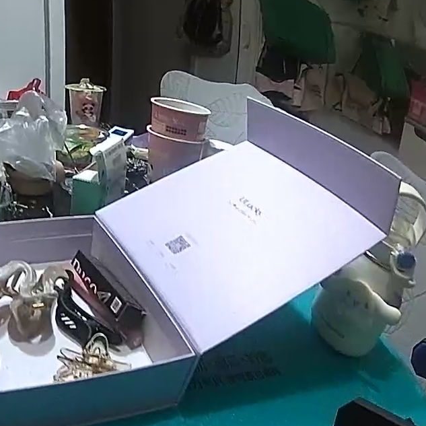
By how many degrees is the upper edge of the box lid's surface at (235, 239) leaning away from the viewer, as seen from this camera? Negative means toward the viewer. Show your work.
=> Normal (right, down, forward): x=-0.11, y=-0.79, z=-0.60
Result: 49
